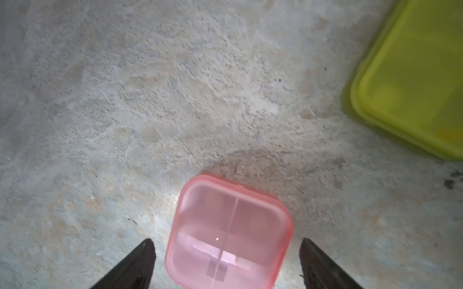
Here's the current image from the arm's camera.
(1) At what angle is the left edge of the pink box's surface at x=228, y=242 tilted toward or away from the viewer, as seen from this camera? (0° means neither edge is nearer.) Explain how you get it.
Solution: Normal (right, down, forward): [-0.10, 0.03, -0.99]
Result: 8° away from the viewer
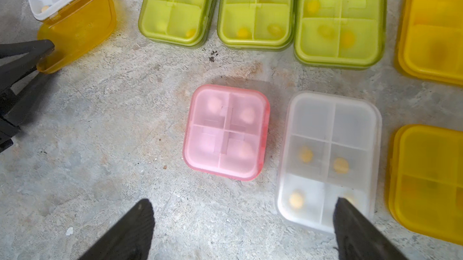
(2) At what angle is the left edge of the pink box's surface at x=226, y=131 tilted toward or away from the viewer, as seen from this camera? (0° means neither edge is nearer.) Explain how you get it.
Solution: Normal (right, down, forward): [-0.19, -0.06, -0.98]
Result: 13° away from the viewer
